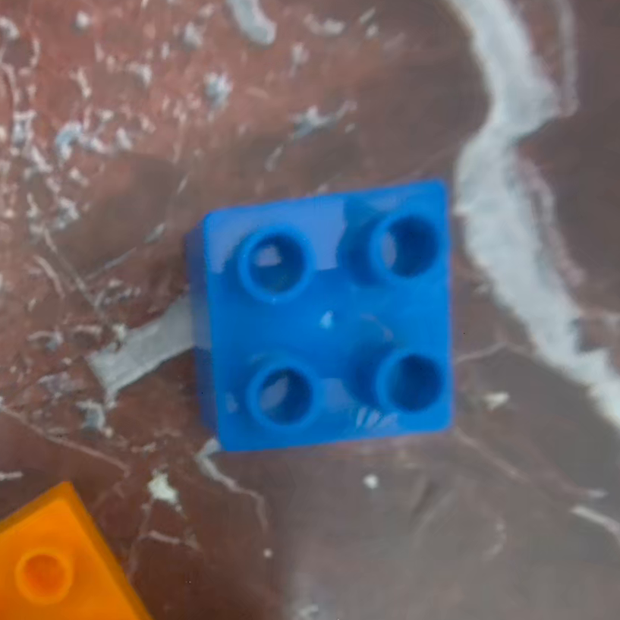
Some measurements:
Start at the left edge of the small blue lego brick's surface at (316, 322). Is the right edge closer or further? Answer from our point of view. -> further
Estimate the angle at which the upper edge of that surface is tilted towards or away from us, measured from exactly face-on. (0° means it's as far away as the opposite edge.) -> 2 deg towards us
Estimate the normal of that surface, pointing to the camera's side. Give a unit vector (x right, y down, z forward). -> [0.36, 0.01, -0.93]
